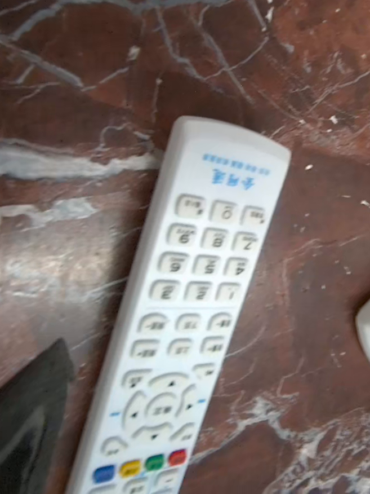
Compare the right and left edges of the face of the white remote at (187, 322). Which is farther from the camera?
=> right
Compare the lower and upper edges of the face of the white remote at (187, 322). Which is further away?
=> lower
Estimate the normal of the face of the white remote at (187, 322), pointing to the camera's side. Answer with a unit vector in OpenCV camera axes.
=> [0.36, 0.47, -0.81]
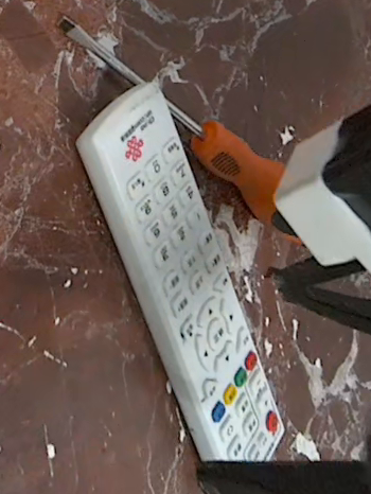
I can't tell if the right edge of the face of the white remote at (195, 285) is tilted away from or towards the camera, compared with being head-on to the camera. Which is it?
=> away
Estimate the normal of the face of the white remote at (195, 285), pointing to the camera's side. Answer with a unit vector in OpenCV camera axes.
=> [0.79, 0.07, -0.61]
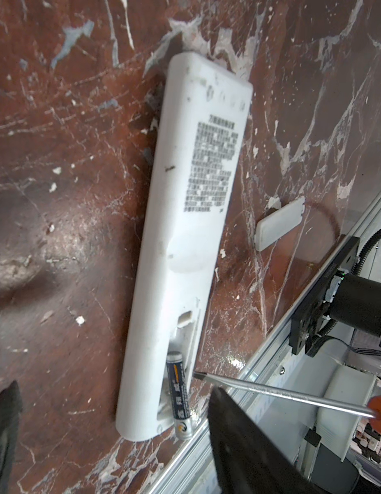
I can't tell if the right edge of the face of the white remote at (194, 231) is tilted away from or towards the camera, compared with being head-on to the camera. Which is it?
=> away
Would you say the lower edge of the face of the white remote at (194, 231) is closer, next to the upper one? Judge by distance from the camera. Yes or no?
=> no
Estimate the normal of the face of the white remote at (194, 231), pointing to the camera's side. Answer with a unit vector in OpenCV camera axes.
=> [0.77, 0.27, -0.57]
